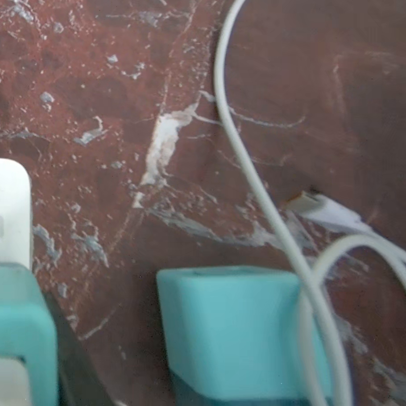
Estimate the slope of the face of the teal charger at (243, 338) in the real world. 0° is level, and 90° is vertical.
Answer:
7 deg
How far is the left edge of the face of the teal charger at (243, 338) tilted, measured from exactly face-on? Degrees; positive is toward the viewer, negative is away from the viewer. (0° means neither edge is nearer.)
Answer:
28
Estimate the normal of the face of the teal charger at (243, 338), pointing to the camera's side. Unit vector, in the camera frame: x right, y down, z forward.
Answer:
[0.42, -0.17, -0.89]
